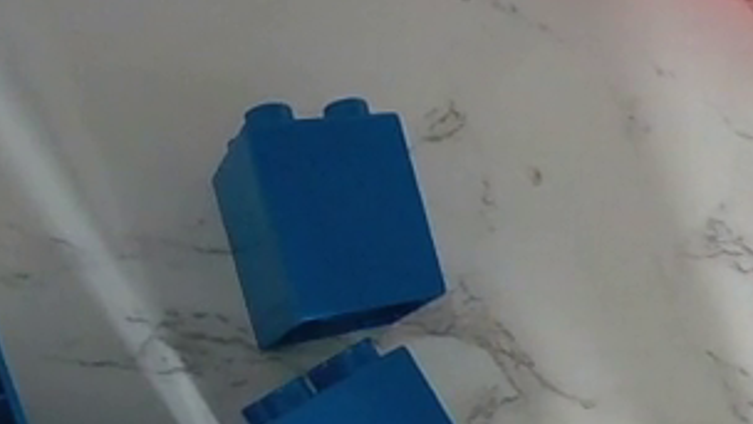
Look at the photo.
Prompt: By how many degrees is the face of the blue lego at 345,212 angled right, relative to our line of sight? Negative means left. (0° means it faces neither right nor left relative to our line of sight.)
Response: 18

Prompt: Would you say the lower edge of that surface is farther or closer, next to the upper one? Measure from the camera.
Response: closer

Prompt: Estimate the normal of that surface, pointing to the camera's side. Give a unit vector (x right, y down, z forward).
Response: (0.33, -0.31, -0.89)

